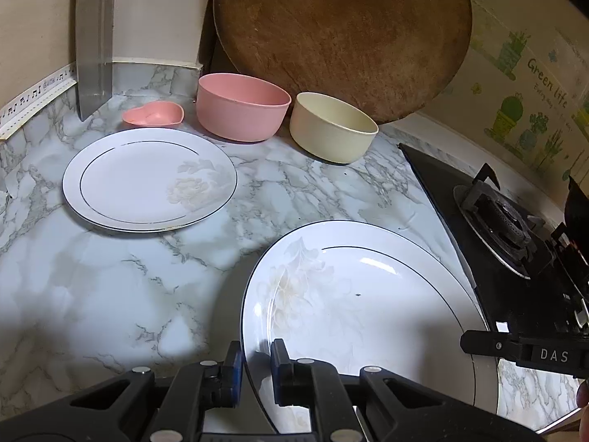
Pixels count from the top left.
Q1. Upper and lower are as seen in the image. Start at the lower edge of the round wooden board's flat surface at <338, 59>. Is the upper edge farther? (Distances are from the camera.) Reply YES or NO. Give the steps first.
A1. Normal (right, down, forward): [0.15, 0.73, -0.67]
Result: NO

